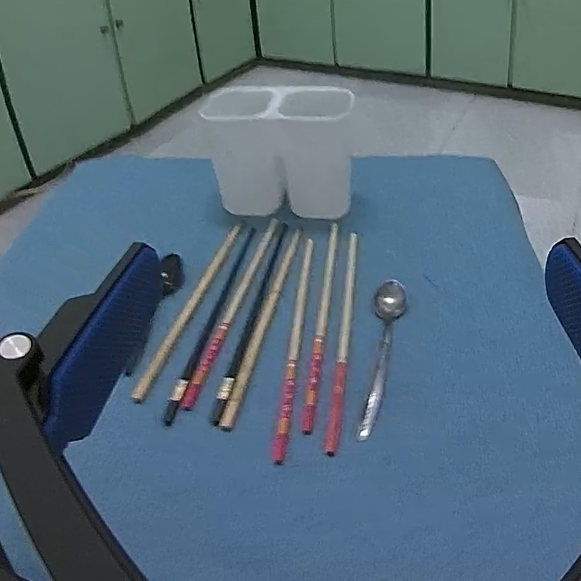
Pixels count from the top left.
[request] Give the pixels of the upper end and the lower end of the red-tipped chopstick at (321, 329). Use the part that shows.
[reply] (335, 223) and (306, 434)
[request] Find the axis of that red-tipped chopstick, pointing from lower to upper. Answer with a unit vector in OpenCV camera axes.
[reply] (0.16, -0.72, 0.67)
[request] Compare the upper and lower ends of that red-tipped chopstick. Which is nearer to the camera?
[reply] Lower
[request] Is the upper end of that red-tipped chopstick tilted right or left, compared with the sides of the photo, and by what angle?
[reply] Right by 8°
